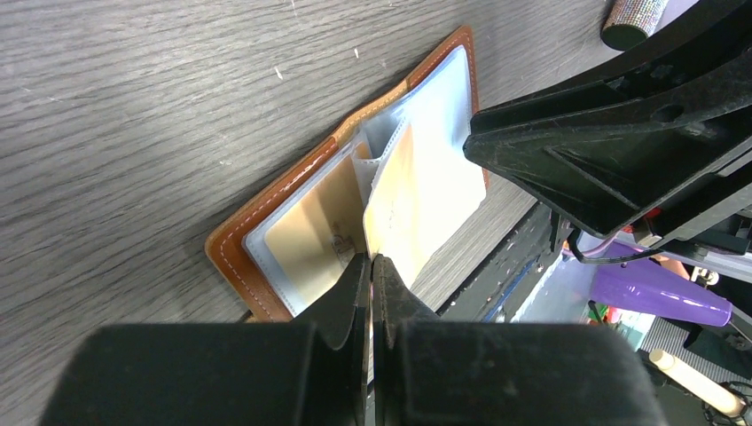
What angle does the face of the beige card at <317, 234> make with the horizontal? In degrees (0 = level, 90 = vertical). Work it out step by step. Normal (right, down, forward): (0.74, 0.25, -0.62)
Up: (0.73, 0.28, -0.62)
Result: 2 degrees
